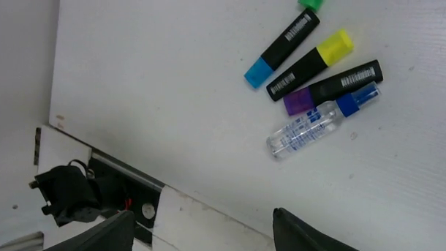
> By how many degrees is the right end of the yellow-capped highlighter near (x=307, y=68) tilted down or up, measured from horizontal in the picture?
35 degrees up
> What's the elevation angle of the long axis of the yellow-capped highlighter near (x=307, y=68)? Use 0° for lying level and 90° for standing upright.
2 degrees
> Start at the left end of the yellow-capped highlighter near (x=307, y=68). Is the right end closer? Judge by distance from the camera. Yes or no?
yes
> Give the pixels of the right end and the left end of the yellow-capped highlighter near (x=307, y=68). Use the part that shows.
(x=350, y=38) and (x=269, y=94)
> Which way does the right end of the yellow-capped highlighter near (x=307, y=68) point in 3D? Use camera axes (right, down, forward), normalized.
x=0.73, y=-0.50, z=-0.47
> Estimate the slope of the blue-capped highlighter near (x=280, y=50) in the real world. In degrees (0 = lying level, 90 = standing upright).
1 degree
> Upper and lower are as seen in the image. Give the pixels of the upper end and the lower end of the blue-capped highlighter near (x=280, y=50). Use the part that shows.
(x=314, y=13) and (x=249, y=83)
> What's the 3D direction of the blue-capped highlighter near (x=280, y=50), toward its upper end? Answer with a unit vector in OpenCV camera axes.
x=0.66, y=-0.67, z=-0.34
